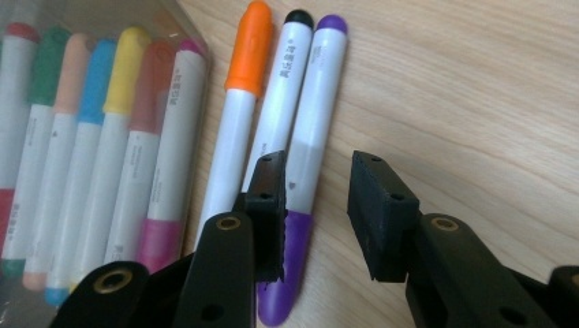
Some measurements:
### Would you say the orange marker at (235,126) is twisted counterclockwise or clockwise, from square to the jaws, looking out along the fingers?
Clockwise.

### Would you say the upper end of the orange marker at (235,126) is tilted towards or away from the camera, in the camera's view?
Away from the camera.

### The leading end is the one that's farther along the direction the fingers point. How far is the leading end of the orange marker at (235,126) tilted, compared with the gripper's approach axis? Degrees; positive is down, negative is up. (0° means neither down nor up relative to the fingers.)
-66

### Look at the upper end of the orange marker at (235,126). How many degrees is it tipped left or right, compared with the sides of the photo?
Right by 12 degrees.

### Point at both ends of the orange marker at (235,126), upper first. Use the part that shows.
(262,1) and (210,244)

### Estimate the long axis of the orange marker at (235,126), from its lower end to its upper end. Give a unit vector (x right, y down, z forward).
[0.19, -0.98, 0.10]

